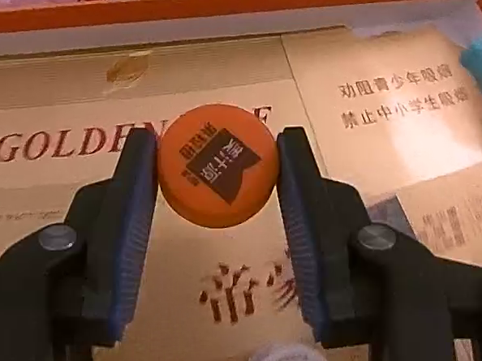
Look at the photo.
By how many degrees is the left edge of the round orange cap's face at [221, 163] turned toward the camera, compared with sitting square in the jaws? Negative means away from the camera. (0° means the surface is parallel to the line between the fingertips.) -2
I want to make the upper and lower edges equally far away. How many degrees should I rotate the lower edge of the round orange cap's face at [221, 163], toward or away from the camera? Turn it away from the camera by 18°.
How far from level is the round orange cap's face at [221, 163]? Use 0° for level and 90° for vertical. 10°.
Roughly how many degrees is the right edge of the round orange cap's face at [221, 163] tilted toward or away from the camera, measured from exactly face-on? 0°.
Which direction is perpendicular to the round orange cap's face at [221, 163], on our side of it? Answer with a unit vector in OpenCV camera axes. x=0.03, y=-0.28, z=-0.96
